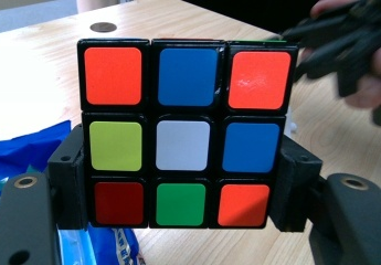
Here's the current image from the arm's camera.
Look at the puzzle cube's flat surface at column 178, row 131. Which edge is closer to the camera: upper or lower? The upper edge
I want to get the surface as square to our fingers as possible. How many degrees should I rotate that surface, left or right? Turn it right by 2°
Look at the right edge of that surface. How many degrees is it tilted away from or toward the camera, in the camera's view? Away from the camera by 5°
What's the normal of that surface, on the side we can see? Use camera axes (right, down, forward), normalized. x=0.14, y=0.28, z=-0.95
